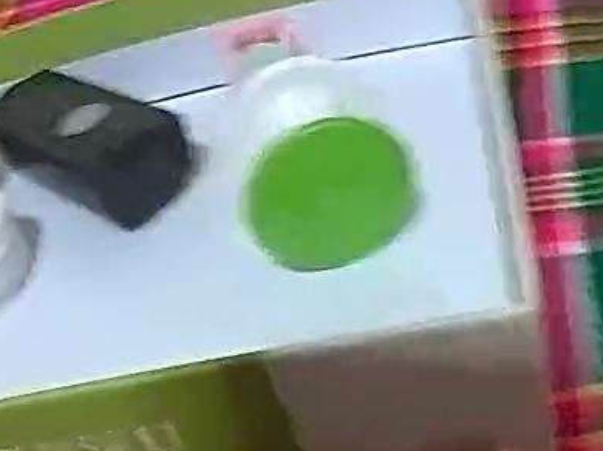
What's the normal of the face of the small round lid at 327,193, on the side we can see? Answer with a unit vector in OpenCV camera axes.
x=0.16, y=0.52, z=-0.84
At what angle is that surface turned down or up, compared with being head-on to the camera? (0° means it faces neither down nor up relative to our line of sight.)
30 degrees down.
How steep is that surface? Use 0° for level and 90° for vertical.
87 degrees.
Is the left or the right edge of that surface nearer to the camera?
Left.
